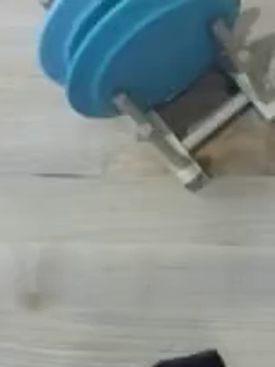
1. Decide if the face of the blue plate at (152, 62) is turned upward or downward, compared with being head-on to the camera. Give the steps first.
Normal (right, down, forward): x=0.56, y=0.77, z=-0.32
Result: downward
